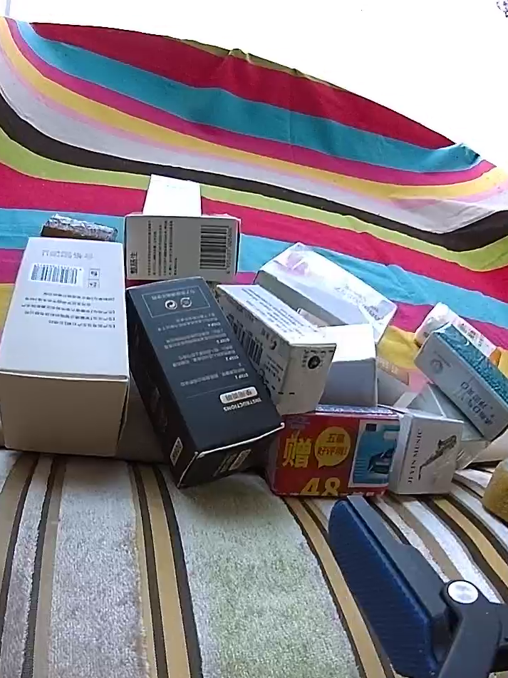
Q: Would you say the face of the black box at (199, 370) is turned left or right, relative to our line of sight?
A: right
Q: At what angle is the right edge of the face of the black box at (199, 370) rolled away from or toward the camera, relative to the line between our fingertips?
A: 7° away from the camera
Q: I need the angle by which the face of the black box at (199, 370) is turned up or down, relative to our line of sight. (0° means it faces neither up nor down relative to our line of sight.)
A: 34° up
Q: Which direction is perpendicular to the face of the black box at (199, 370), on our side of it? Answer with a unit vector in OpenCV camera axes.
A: (0.32, -0.60, -0.74)
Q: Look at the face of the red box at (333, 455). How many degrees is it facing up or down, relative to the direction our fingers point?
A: 8° up
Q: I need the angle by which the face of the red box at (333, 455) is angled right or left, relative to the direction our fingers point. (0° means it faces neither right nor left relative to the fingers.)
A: 3° left
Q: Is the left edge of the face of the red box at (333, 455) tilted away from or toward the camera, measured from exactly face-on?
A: toward the camera
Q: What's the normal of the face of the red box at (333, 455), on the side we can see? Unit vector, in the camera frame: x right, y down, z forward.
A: (0.17, 0.06, -0.98)
